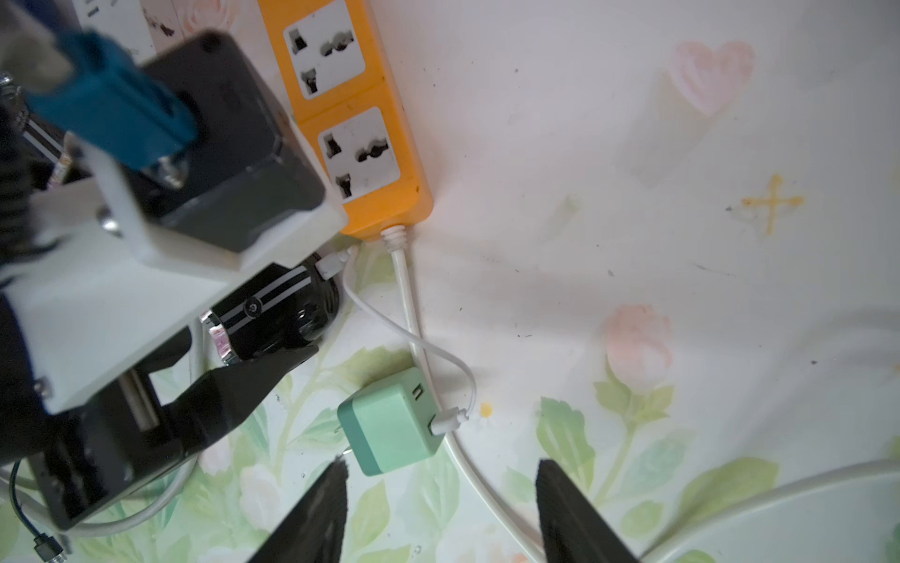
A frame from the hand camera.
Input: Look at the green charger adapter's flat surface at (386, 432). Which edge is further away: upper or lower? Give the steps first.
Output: Normal (right, down, forward): [-0.21, 0.09, -0.98]
Result: lower
